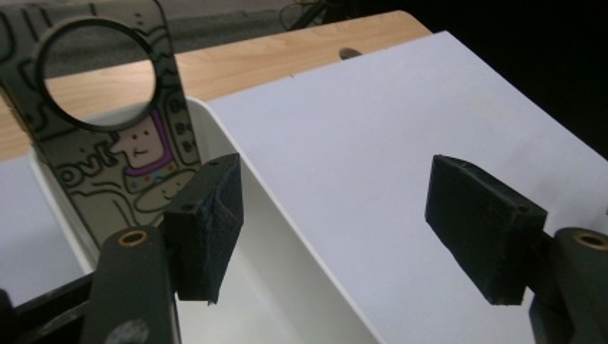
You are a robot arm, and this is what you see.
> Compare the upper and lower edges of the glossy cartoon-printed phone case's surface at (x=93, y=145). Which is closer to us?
the upper edge
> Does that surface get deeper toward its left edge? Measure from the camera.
nope
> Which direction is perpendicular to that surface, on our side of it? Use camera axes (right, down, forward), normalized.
x=0.73, y=0.37, z=-0.57
